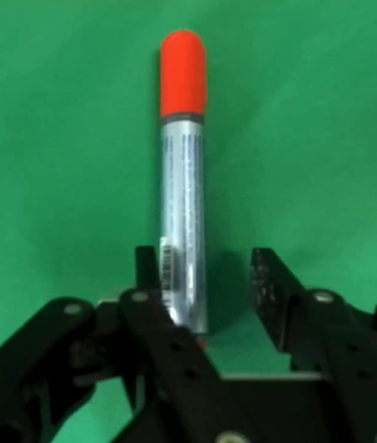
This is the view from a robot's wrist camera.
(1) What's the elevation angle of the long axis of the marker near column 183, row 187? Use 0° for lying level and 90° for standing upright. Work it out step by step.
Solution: Ends: upper column 182, row 30; lower column 183, row 335
Axis, lower to upper (right, down, forward): (-0.01, -0.99, 0.12)
Up: (0.01, -0.11, -0.99)
Result: 1 degree.
